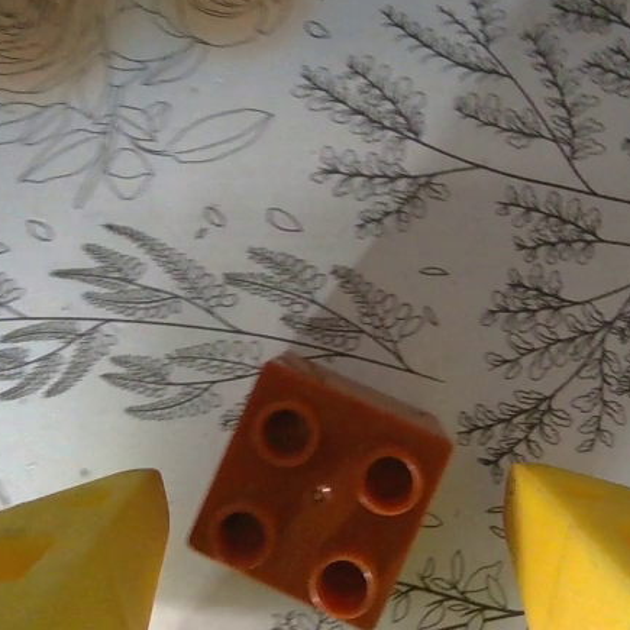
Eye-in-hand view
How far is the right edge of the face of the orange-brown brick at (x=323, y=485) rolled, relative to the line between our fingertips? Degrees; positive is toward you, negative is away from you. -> 6
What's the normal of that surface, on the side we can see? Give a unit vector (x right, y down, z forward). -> (-0.13, -0.01, -0.99)
